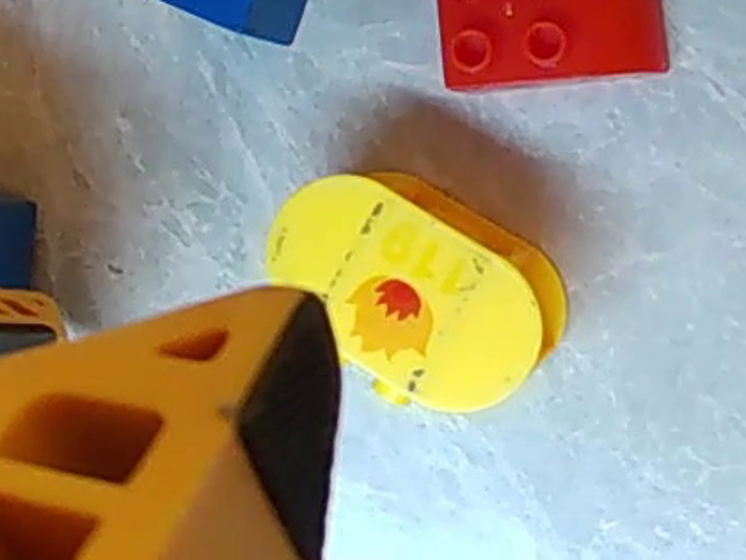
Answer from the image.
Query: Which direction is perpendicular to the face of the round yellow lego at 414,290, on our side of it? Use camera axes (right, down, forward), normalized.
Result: [-0.32, 0.10, -0.94]
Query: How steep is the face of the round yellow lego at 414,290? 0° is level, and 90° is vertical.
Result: 0°
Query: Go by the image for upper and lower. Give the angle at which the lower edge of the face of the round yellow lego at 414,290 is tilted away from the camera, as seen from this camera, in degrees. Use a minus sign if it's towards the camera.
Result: 7
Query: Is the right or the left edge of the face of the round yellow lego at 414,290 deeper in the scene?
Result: left
